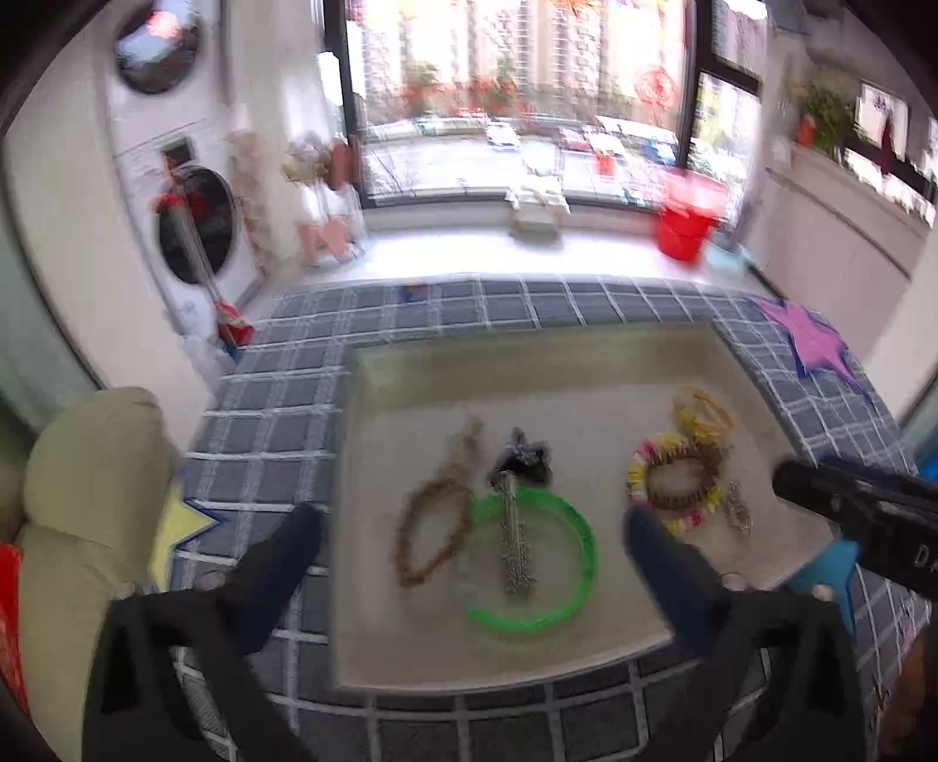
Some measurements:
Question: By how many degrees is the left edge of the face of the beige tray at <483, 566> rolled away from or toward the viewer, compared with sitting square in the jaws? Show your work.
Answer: Normal (right, down, forward): x=-0.03, y=-0.69, z=-0.72
Line between the fingertips: x=1.00, y=0.01, z=0.00
Result: away by 2°

